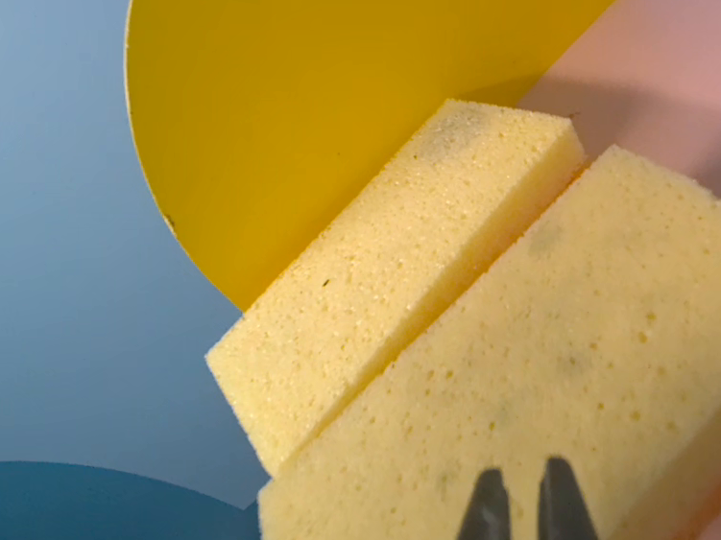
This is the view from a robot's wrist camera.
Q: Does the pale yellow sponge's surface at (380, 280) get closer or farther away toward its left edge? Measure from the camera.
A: Farther away
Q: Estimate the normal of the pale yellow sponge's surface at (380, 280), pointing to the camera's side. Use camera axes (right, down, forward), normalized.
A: x=-0.62, y=-0.61, z=-0.49
